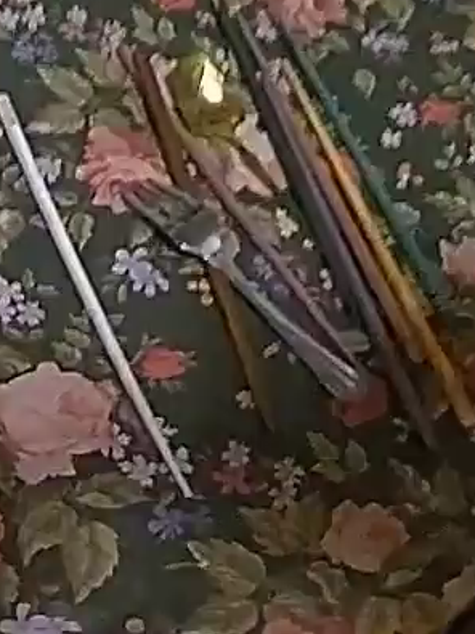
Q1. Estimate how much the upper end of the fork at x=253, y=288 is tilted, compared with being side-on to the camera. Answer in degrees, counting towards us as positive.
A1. -14

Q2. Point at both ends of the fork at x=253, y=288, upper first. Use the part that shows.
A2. x=148, y=178 and x=361, y=392

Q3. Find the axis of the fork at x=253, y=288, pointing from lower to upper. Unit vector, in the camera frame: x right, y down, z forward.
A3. [-0.64, -0.73, 0.22]

